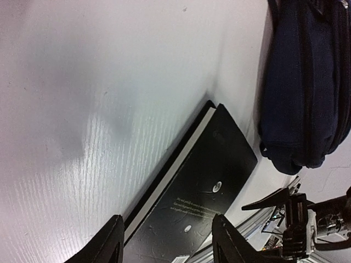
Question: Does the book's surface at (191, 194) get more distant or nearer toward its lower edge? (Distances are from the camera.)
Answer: More distant.

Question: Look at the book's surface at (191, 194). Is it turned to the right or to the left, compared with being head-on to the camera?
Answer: Right.

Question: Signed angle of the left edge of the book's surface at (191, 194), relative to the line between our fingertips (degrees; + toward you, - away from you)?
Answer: 36

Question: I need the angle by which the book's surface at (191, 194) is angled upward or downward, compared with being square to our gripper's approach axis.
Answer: 4 deg up.

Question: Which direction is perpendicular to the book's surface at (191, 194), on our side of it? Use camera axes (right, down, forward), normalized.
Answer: (0.60, 0.31, -0.74)

